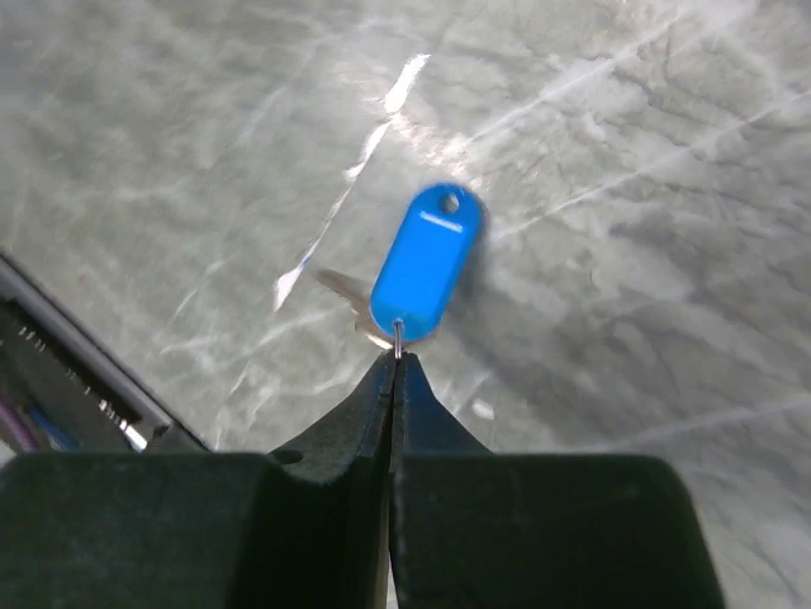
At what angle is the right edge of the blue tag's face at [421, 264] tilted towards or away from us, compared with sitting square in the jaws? Towards us by 6 deg
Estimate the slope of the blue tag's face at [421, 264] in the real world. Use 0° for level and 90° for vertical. 28 deg
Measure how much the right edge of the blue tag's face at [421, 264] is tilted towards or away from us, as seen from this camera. Towards us by 6 deg
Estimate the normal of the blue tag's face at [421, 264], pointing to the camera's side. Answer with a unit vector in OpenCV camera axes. (-0.13, 0.01, -0.99)
